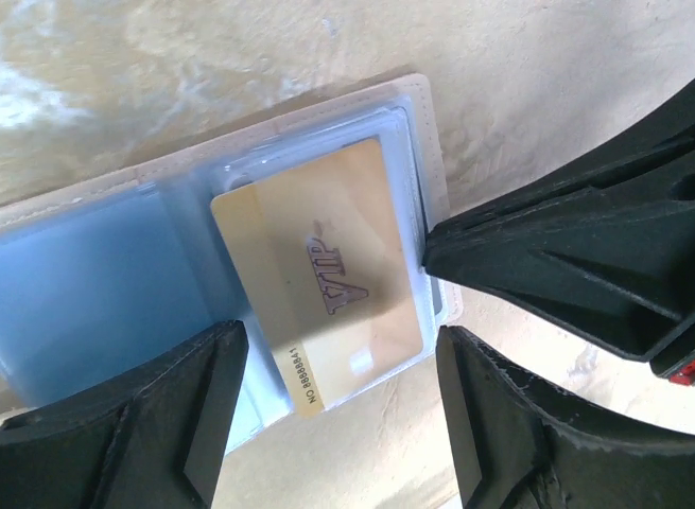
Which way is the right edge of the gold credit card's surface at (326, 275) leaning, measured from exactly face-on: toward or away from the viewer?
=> Away.
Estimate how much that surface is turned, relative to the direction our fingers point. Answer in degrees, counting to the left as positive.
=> -30
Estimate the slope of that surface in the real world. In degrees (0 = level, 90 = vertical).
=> 5 degrees.
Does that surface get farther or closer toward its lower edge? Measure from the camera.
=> Farther.
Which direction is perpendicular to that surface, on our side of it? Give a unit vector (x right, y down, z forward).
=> x=0.42, y=0.25, z=-0.87
